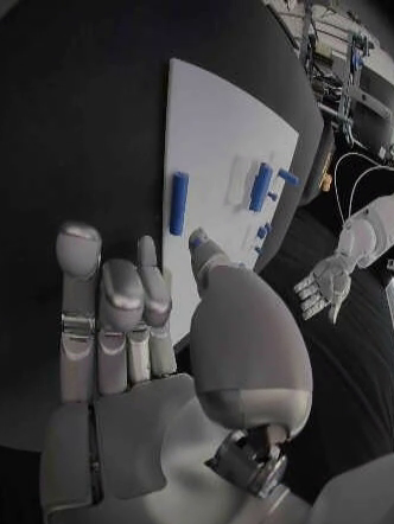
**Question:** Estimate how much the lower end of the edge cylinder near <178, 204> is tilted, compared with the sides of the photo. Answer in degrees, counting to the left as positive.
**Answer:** 4

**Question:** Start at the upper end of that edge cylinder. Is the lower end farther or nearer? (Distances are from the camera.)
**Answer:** Farther.

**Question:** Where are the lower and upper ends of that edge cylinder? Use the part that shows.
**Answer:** <176, 235> and <180, 172>

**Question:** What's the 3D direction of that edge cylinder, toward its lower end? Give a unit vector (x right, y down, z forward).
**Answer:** [-0.15, 0.79, 0.59]

